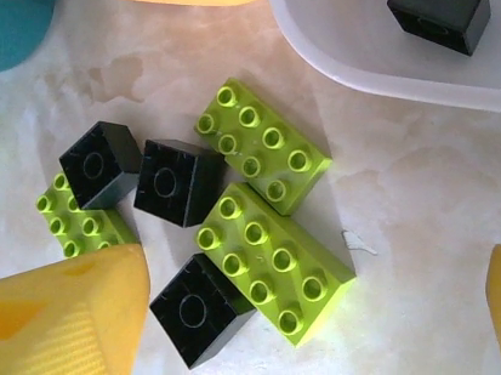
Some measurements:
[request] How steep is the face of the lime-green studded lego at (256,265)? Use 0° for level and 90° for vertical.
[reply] 5 degrees
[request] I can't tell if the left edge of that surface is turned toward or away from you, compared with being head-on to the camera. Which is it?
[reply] away from me
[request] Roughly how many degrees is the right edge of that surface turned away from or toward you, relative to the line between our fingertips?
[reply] toward me by 20 degrees
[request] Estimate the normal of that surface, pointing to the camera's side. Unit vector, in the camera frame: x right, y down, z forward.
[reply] [-0.46, -0.08, -0.88]
